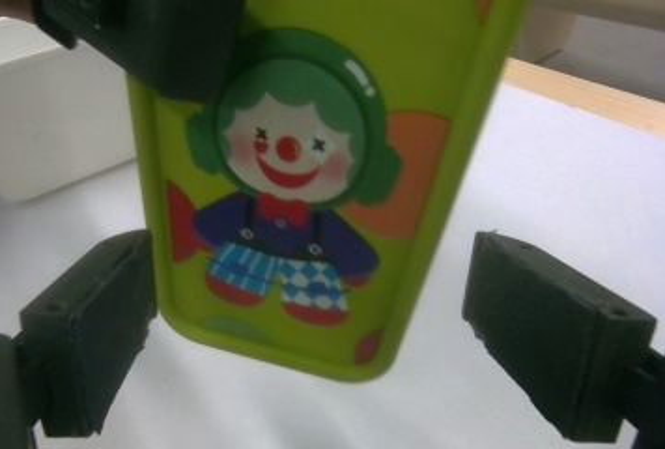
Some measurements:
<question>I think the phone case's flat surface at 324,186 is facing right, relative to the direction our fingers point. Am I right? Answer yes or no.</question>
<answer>No.</answer>
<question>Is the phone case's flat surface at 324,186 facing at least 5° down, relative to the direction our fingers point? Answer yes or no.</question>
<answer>Yes.</answer>
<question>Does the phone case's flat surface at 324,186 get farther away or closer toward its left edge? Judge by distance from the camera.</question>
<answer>Farther away.</answer>
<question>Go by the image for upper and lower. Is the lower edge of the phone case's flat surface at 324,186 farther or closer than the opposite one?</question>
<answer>Farther.</answer>
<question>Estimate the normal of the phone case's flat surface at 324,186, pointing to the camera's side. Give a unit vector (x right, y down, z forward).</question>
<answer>(-0.15, 0.51, -0.85)</answer>
